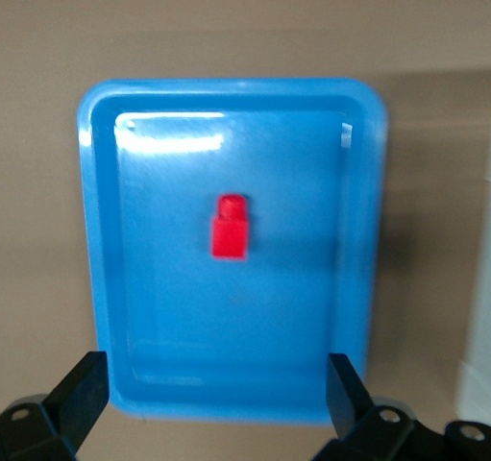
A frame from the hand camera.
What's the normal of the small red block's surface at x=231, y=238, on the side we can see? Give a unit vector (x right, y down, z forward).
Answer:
(-0.03, 0.23, -0.97)
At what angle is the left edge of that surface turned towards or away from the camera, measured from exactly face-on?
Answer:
Away by 4 deg
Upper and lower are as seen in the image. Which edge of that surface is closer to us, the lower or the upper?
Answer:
Upper
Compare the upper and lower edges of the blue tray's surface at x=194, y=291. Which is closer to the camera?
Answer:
Upper
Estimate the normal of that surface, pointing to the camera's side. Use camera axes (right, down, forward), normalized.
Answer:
(-0.04, 0.23, -0.97)
